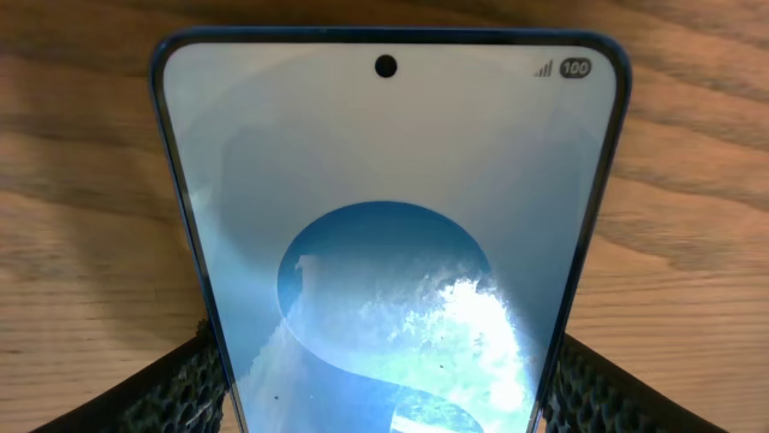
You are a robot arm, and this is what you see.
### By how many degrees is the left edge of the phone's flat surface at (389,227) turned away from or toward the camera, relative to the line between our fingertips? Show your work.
Normal (right, down, forward): x=0.02, y=0.42, z=-0.91
Line between the fingertips: x=1.00, y=0.01, z=-0.01
Result: 2° toward the camera

